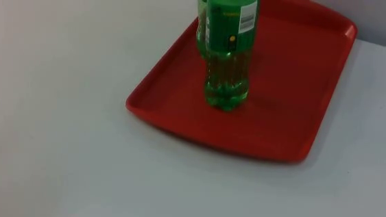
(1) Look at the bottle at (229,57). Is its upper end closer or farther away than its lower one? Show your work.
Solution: Ends: upper (234,0); lower (225,111)
Axis, lower to upper (right, down, forward): [-0.01, -0.72, -0.69]
Result: closer
